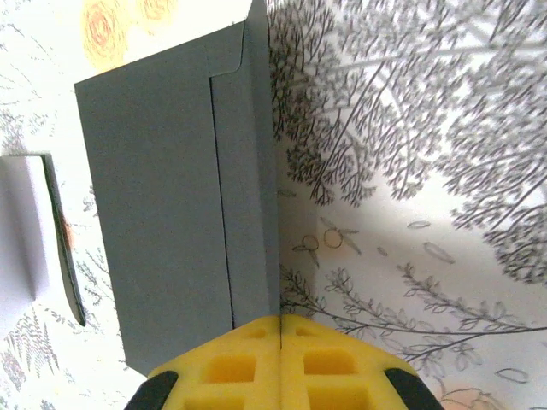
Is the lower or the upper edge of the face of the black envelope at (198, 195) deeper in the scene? Lower
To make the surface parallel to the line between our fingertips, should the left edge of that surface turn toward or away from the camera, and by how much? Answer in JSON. {"turn": "toward", "degrees": 36}
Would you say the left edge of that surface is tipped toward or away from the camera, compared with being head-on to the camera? Away
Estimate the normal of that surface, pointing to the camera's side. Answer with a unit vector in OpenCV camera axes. (-0.58, 0.20, -0.79)
